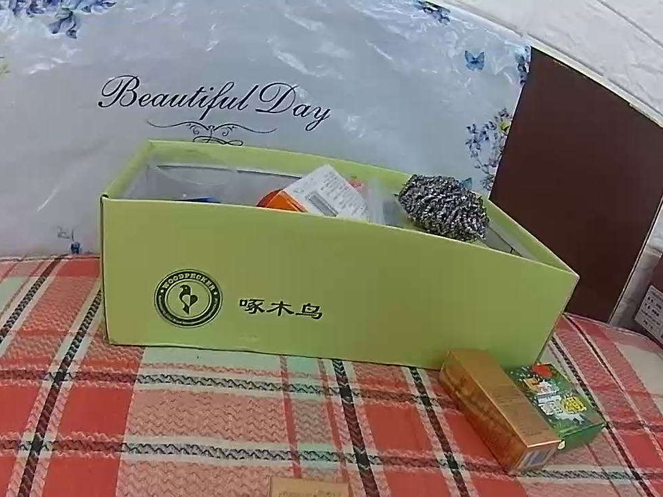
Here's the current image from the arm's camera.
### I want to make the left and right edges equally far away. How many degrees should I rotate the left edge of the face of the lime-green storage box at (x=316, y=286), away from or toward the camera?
Turn it away from the camera by 9°.

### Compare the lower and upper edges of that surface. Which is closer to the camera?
The upper edge.

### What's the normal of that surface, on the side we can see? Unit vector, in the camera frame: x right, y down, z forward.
[0.16, 0.41, -0.90]

